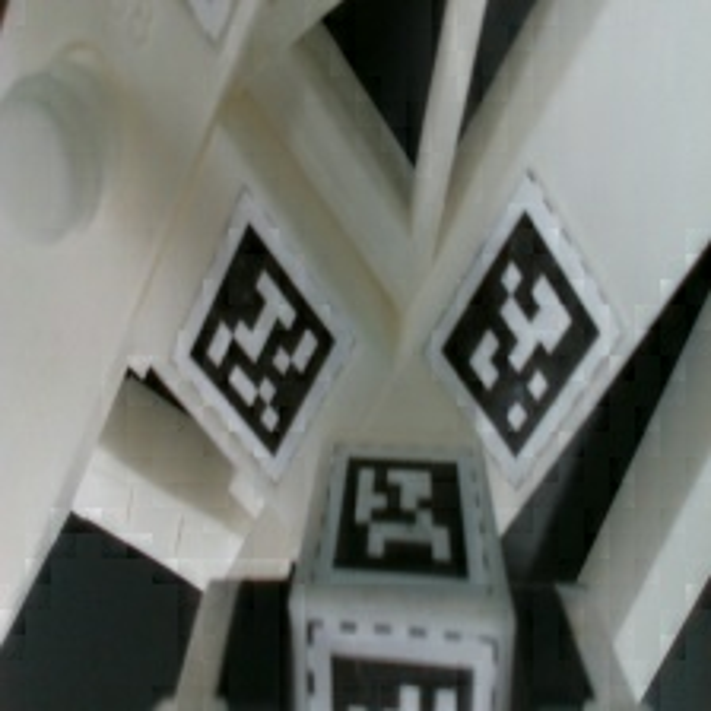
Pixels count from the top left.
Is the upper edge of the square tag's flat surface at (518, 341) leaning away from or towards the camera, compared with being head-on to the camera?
towards
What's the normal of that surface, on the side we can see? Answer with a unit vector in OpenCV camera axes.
[-0.08, 0.45, -0.89]
